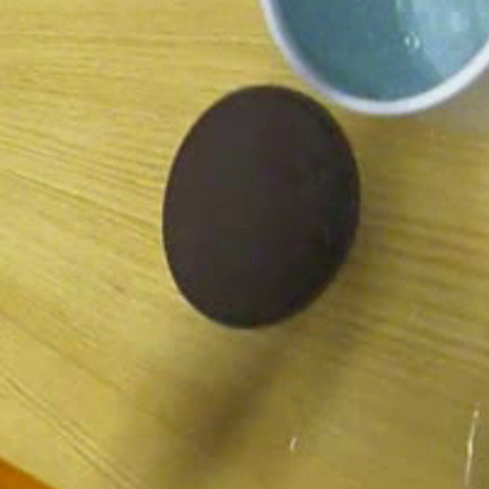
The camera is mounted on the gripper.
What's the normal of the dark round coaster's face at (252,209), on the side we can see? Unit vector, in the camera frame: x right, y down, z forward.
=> x=-0.59, y=0.00, z=-0.81
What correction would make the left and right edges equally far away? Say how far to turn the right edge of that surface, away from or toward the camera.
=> Turn it 36 deg away from the camera.
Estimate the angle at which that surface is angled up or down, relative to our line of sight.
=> 2 deg up.
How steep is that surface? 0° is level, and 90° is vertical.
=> 2 deg.
